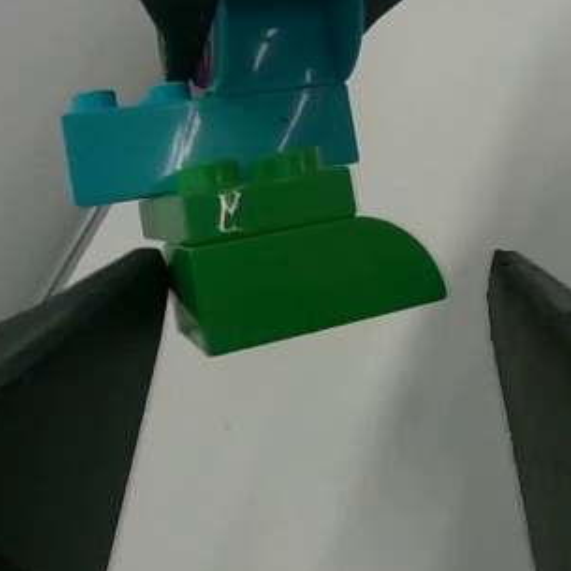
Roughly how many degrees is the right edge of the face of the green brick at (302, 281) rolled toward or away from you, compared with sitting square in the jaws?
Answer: 13° away from me
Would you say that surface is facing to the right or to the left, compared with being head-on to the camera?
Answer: to the right
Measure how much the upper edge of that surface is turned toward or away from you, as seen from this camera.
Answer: 5° away from me
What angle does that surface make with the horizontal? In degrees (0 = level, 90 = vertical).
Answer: 50°
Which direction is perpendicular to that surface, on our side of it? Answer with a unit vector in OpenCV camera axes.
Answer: [0.14, -0.07, -0.99]
